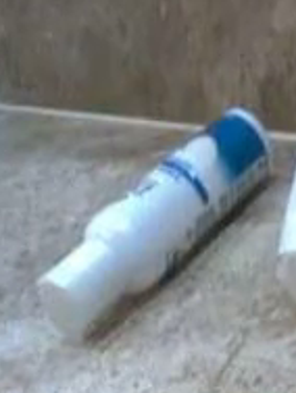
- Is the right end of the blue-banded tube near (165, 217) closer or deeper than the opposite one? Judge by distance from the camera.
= deeper
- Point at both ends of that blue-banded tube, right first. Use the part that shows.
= (265, 130) and (49, 316)
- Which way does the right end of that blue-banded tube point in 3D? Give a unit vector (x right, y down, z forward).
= x=0.68, y=-0.51, z=0.52
